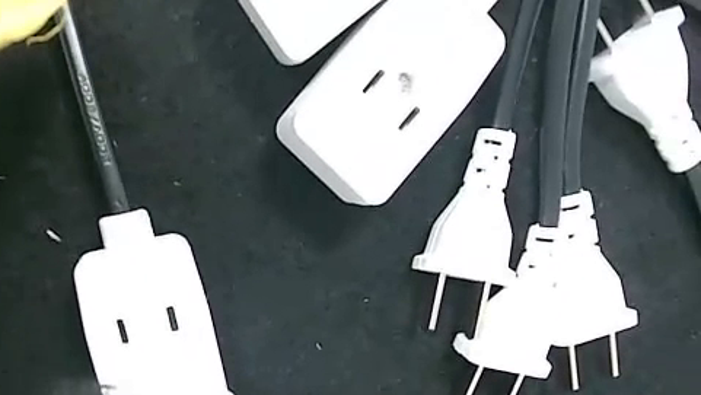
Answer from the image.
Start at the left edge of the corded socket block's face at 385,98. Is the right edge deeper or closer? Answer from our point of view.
Deeper

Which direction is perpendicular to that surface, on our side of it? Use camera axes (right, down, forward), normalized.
(0.32, 0.04, -0.95)

